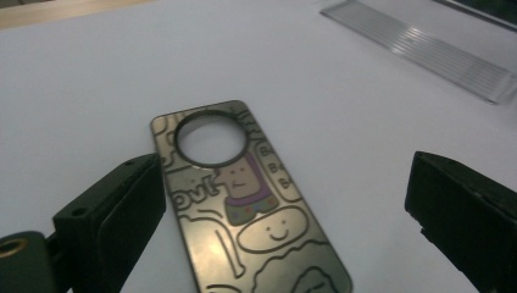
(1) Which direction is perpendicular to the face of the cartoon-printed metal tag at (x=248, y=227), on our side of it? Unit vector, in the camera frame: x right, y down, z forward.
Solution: x=0.11, y=-0.62, z=-0.78
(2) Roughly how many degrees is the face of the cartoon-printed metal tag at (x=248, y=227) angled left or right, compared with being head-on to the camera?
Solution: Right by 5°
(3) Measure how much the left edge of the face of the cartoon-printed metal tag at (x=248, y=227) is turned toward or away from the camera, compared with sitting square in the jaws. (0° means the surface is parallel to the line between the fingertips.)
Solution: Toward by 7°
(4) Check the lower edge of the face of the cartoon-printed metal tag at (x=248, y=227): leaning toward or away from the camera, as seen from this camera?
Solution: Toward
